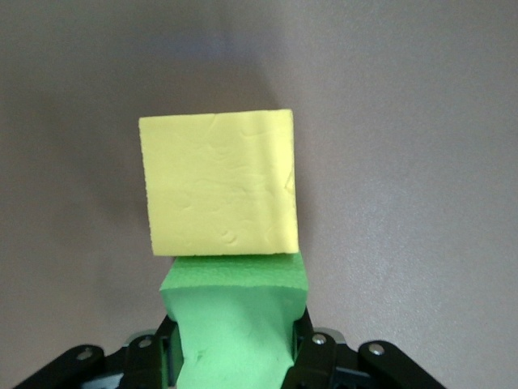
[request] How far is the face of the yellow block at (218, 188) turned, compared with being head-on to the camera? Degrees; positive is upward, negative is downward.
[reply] -5
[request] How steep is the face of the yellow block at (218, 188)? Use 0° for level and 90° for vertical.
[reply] 2°
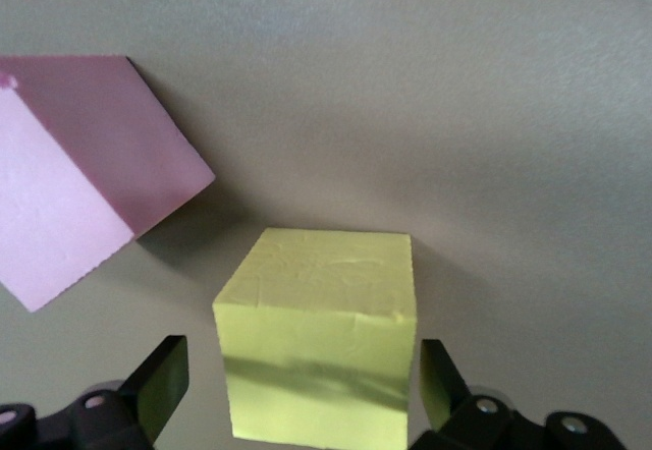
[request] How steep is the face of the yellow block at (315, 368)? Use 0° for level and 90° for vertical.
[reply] 1°
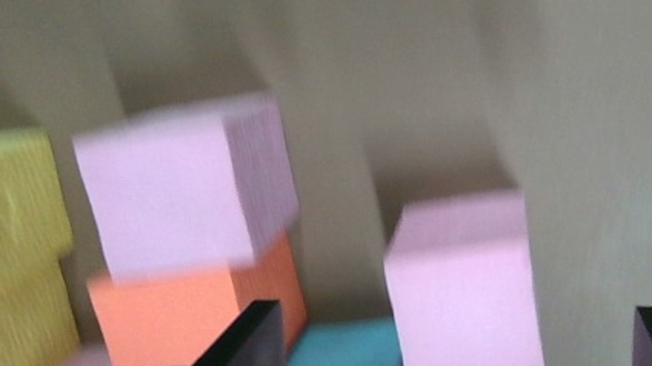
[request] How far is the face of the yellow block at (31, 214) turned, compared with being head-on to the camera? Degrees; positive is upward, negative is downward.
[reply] 3
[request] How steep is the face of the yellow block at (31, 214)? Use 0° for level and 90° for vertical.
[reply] 90°
